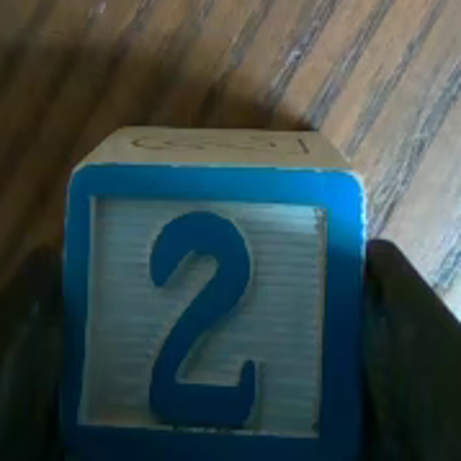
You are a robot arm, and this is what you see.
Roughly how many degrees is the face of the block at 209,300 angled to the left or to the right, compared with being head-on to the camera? to the left by 2 degrees
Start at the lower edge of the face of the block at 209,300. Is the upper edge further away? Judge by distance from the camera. no
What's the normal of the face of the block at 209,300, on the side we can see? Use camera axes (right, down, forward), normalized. x=-0.02, y=0.21, z=-0.98
